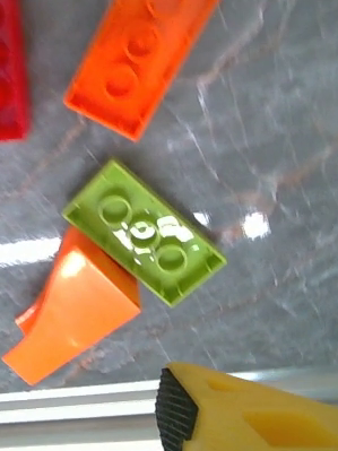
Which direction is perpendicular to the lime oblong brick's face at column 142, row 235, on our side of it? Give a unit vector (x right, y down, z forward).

(0.15, 0.34, -0.93)

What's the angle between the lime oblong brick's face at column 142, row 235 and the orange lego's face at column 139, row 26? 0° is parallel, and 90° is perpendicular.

4 degrees

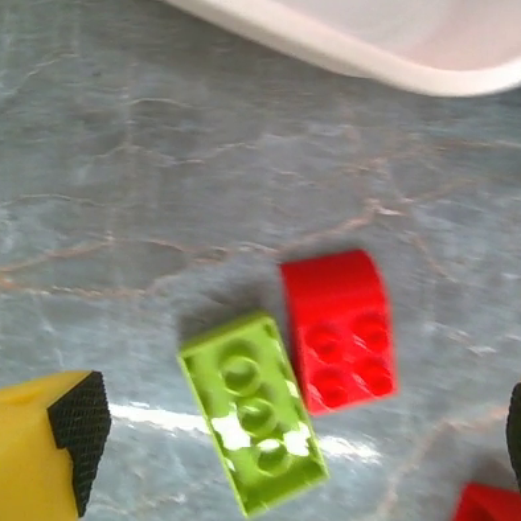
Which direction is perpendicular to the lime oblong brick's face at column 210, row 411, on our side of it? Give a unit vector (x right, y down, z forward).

(0.14, 0.23, -0.96)

